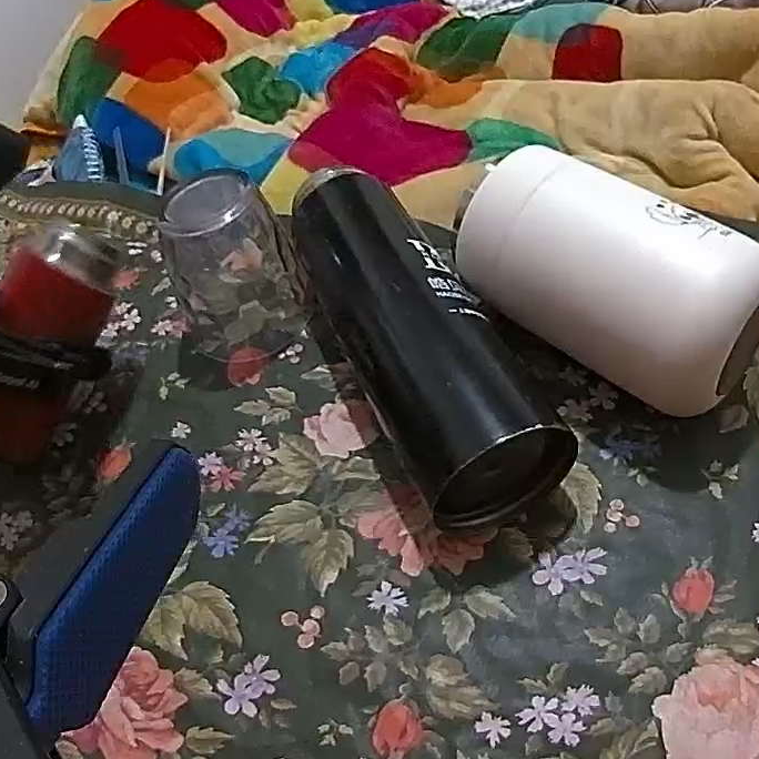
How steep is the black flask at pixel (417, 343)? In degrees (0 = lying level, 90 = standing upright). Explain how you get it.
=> Ends: upper (322, 169); lower (517, 514)
Axis, lower to upper (right, down, forward): x=-0.34, y=-0.70, z=0.62
Up: x=-0.19, y=-0.62, z=-0.76
Result: 1°
